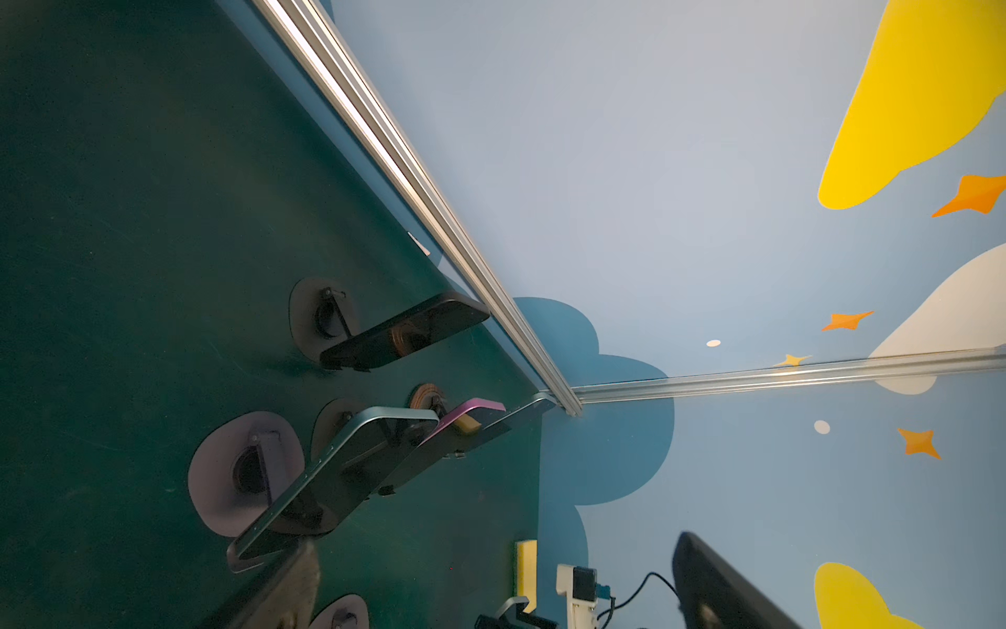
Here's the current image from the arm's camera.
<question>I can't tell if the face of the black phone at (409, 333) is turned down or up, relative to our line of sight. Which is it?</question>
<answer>down</answer>
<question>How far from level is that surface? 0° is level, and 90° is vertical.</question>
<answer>78°</answer>
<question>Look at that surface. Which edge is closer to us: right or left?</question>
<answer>the left edge</answer>
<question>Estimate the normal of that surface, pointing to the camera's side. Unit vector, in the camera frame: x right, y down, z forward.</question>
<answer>(0.25, 0.91, -0.34)</answer>
